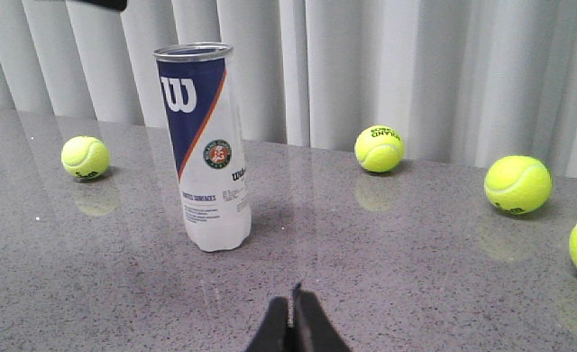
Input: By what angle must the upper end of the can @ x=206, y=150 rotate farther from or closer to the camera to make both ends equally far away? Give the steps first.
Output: Ends: upper x=189, y=43; lower x=221, y=250
Axis, lower to upper (right, down, forward): [-0.05, -0.89, -0.44]
Result: Turn it 23° farther from the camera
